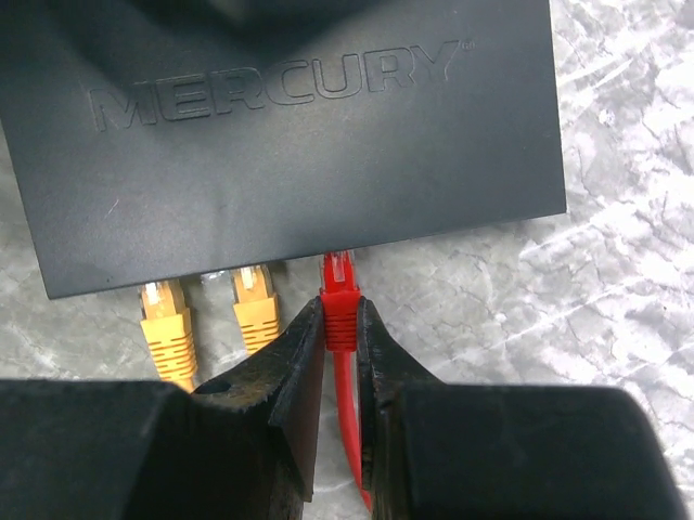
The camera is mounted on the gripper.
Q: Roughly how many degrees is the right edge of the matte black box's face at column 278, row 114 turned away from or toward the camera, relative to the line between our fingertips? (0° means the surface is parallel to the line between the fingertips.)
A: Away from the camera by 7 degrees
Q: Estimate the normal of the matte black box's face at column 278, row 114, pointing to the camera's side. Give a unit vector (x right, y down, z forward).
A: x=0.09, y=0.14, z=-0.99
